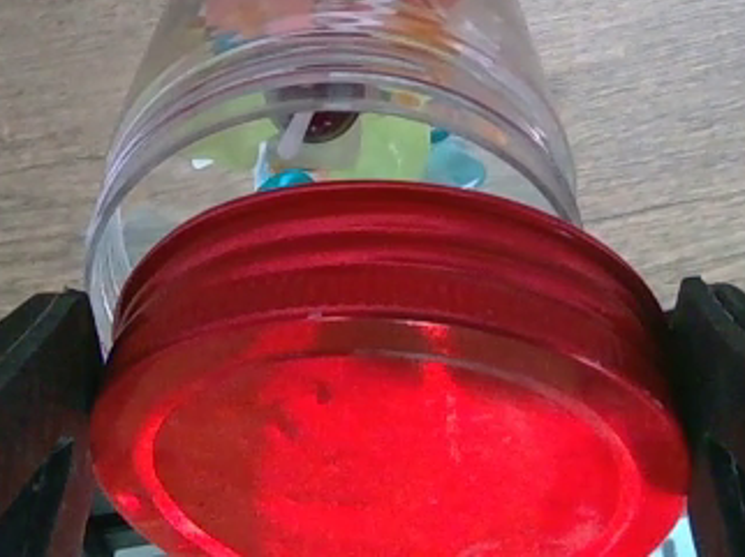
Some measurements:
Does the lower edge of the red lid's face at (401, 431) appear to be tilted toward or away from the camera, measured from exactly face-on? Away from the camera
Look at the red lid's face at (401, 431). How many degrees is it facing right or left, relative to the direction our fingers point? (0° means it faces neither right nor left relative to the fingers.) Left by 2°
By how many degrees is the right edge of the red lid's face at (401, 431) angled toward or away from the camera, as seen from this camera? Toward the camera by 3°
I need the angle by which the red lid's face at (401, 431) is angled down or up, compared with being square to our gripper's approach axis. Down by 6°
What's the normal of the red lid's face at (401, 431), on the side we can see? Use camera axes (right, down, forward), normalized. x=-0.05, y=0.74, z=-0.67
